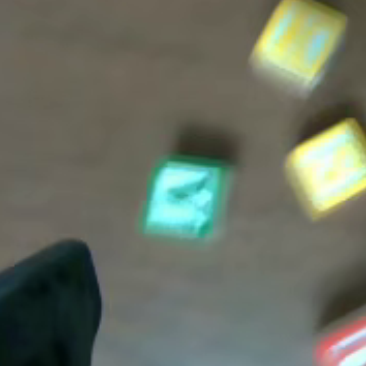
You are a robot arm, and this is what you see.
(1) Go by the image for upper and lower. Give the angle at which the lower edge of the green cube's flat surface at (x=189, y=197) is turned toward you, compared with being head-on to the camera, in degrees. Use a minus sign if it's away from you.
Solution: 1
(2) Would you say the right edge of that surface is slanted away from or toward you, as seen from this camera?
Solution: Toward me
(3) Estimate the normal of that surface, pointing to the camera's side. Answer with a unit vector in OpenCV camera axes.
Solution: x=-0.19, y=-0.04, z=-0.98
